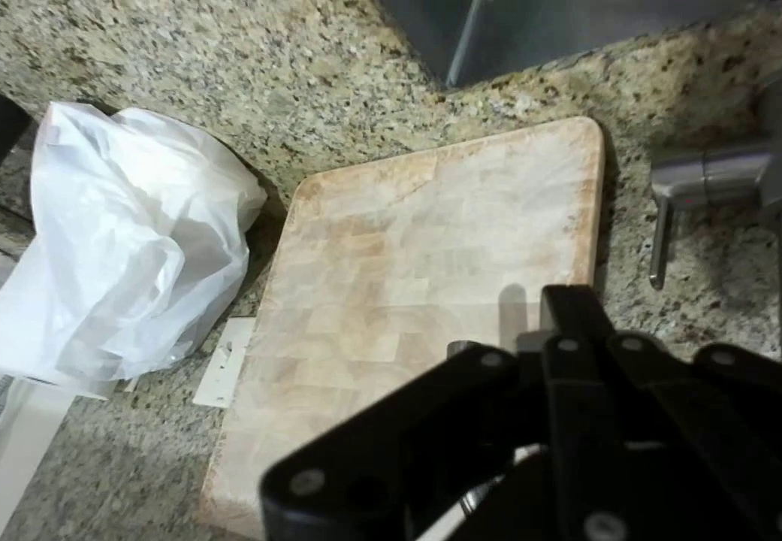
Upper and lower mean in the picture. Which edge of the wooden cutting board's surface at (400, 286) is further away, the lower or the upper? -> upper
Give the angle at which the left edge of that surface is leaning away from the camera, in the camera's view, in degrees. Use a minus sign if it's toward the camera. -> 42
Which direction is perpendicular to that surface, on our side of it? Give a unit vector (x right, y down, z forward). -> (-0.63, -0.38, -0.68)
